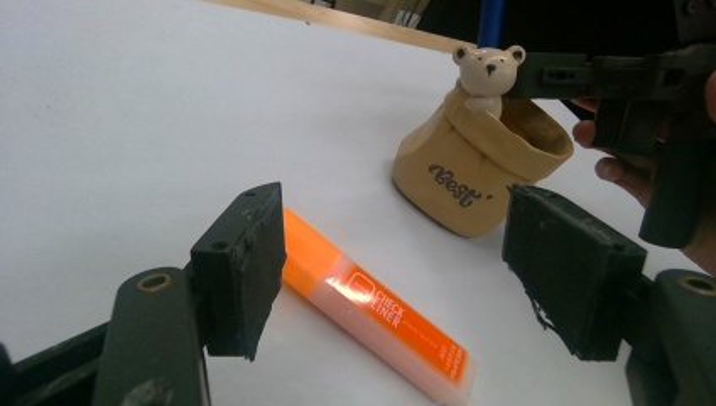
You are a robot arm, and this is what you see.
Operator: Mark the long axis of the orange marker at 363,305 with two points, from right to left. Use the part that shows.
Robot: 470,395 and 269,225
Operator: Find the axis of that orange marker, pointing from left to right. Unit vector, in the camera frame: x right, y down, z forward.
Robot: [0.77, 0.63, -0.07]
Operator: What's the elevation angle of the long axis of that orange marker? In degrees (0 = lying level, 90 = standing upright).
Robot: 3 deg
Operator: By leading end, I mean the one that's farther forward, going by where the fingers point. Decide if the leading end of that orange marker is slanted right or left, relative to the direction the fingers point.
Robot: Left
